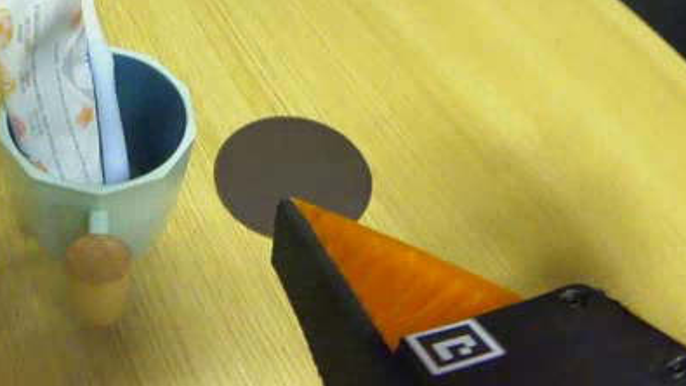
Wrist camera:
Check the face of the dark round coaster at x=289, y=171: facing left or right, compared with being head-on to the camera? Right.
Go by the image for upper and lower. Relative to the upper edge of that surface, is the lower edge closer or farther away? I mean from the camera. Closer.
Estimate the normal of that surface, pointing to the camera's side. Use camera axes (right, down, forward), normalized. [0.36, -0.42, -0.84]
